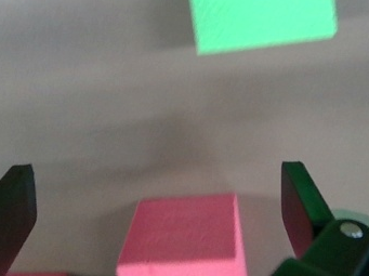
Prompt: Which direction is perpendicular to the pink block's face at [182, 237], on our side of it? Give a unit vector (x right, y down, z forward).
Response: (-0.13, -0.93, -0.35)

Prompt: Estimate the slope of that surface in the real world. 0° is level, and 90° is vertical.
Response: 88°

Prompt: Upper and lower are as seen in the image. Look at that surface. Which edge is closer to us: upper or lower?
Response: lower

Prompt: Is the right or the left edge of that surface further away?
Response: left

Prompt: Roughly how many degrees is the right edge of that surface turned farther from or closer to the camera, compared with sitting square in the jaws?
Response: closer by 7°

